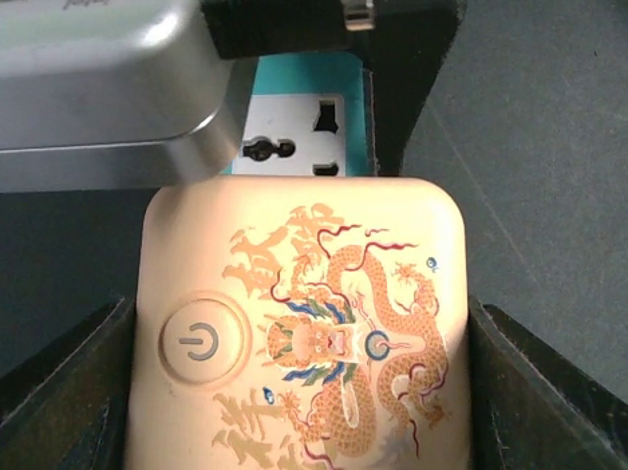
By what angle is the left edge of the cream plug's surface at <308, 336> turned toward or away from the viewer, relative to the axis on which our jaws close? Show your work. Normal (right, down, forward): x=0.02, y=-0.10, z=-0.99
Line between the fingertips: x=1.00, y=0.00, z=0.01
Result: 0°
